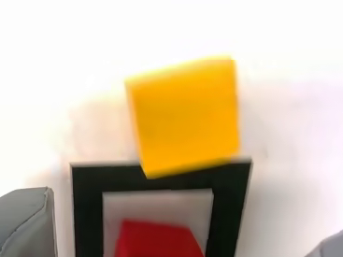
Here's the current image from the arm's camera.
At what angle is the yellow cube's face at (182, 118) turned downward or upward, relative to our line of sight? down by 11°
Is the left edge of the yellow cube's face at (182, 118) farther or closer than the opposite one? closer
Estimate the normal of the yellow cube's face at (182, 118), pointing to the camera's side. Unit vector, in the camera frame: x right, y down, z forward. [0.20, 0.21, -0.96]
